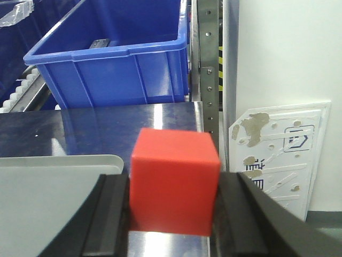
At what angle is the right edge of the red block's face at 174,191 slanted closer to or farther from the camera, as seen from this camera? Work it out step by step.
Normal (right, down, forward): x=0.03, y=0.45, z=-0.89
Result: farther from the camera by 3°

